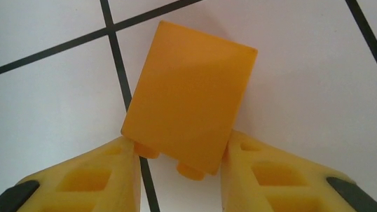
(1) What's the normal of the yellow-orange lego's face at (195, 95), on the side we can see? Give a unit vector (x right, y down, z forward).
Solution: (-0.06, -0.04, -1.00)
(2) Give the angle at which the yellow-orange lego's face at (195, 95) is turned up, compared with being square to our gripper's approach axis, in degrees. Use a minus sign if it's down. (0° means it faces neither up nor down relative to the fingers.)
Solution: 41
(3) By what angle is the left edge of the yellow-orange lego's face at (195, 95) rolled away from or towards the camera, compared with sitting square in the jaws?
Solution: 5 degrees away from the camera
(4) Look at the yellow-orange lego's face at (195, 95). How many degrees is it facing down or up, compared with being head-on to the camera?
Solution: 5 degrees up
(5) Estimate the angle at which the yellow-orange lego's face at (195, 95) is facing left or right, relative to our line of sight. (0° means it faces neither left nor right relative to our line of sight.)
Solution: 2 degrees left
